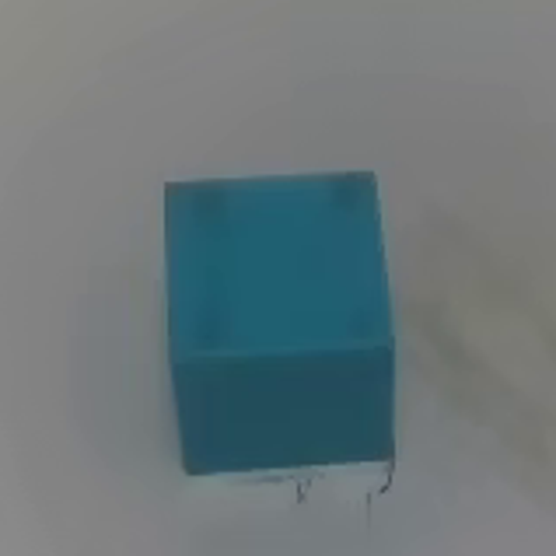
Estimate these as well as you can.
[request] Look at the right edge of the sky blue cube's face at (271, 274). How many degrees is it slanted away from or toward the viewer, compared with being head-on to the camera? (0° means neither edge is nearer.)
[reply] 4 degrees toward.
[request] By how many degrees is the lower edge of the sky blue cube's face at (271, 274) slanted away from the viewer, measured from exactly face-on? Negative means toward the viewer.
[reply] -34
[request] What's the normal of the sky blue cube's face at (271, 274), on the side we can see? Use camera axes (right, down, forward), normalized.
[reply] (-0.06, -0.56, -0.83)
